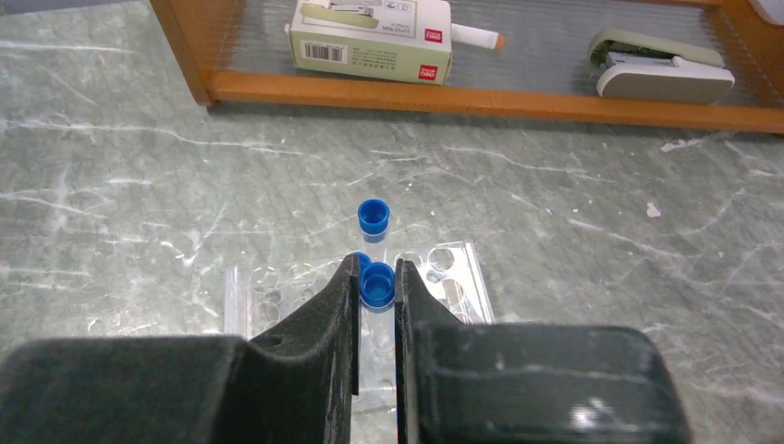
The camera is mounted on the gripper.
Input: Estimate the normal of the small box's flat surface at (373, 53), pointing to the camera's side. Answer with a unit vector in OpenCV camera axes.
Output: (-0.05, 0.82, -0.57)
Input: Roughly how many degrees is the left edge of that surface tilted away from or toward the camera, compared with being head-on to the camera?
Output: 6° away from the camera
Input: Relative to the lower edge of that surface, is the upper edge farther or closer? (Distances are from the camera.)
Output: closer
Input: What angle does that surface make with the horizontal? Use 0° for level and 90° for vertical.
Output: 84°
